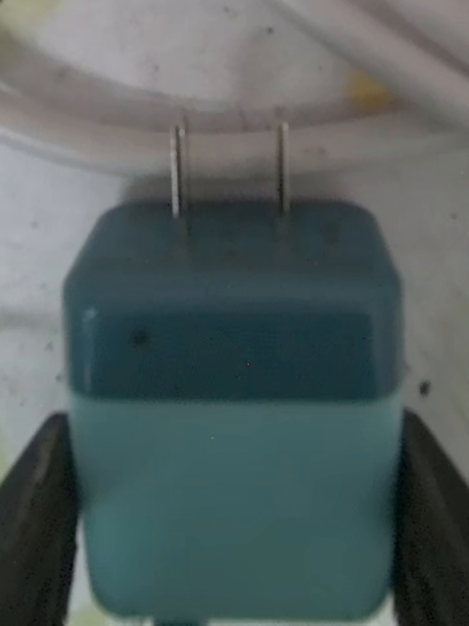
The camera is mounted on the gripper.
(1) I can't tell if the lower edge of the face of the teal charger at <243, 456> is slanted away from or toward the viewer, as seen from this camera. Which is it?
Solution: Away.
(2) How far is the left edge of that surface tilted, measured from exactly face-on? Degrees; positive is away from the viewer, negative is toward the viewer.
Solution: 2
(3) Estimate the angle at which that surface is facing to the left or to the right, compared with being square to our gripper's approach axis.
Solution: 3 degrees left.
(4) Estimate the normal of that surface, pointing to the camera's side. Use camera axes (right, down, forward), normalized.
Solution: (-0.04, 0.49, -0.87)
